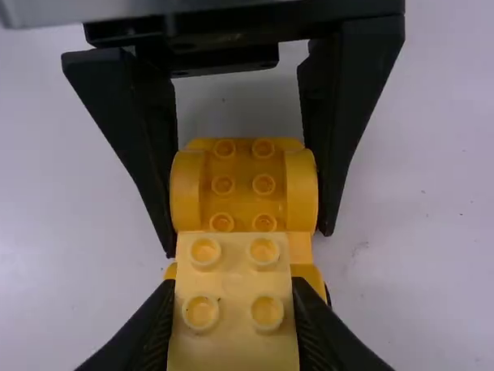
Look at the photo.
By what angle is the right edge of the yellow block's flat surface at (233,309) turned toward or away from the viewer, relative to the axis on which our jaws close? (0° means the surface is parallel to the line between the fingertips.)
1 degree toward
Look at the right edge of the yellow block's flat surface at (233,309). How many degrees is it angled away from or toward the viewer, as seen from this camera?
2 degrees toward
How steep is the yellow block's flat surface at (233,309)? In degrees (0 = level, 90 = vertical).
10 degrees
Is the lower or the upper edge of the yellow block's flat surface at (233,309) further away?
upper
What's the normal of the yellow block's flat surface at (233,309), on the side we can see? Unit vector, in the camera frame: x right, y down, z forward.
(0.00, -0.55, -0.84)
